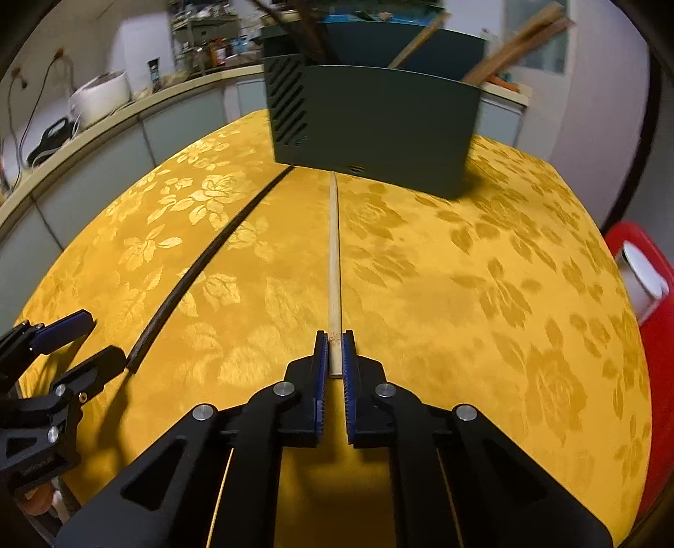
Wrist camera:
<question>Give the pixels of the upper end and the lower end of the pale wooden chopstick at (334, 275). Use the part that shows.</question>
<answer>(333, 172) and (336, 378)</answer>
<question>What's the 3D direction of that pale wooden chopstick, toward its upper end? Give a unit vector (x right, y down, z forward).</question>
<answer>[-0.01, -0.75, 0.66]</answer>
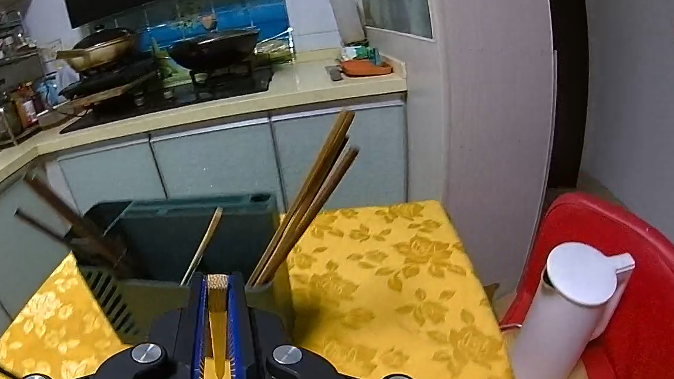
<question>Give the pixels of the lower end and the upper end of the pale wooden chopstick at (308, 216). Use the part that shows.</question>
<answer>(258, 284) and (355, 147)</answer>
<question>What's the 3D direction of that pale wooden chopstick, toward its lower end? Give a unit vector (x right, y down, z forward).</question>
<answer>[-0.54, 0.75, 0.38]</answer>
